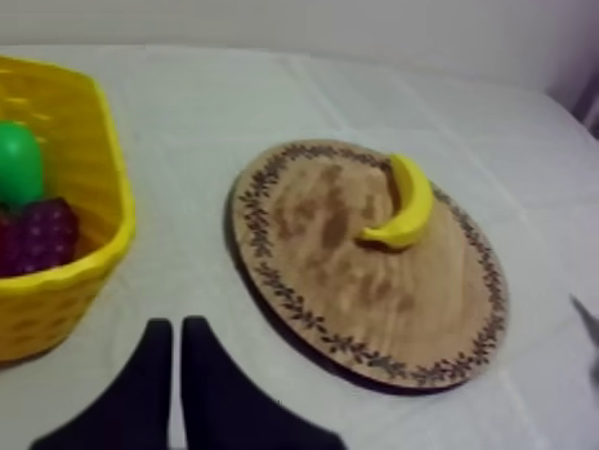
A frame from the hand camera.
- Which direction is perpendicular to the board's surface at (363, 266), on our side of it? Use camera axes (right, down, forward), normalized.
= x=0.33, y=-0.69, z=-0.65
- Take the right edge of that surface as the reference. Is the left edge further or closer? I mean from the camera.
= Closer
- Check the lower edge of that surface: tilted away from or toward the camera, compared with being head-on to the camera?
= Toward the camera
